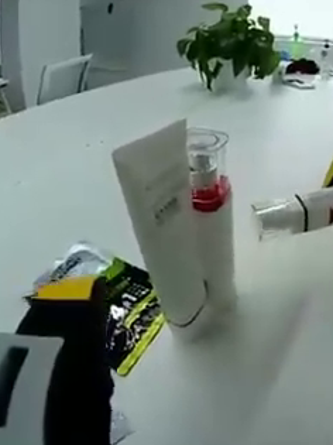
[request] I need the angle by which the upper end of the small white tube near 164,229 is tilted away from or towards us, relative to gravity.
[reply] 3° away.
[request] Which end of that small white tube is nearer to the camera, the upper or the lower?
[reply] Upper.
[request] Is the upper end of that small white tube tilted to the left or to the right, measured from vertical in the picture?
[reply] Left.
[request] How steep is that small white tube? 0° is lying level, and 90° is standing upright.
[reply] 87°.
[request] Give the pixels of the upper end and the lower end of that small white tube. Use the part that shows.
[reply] 147,123 and 192,332
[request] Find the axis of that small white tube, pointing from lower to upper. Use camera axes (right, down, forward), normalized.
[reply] (-0.15, -0.82, -0.55)
